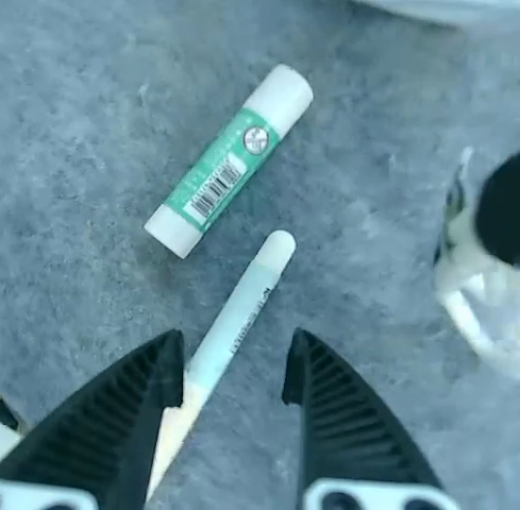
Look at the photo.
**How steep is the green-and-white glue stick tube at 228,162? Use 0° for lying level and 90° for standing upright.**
3°.

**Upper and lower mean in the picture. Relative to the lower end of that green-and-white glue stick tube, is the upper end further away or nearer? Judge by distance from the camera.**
Further away.

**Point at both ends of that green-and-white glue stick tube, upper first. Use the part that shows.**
301,76 and 160,241

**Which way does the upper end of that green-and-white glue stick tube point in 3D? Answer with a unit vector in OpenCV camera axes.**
(0.63, -0.76, 0.16)

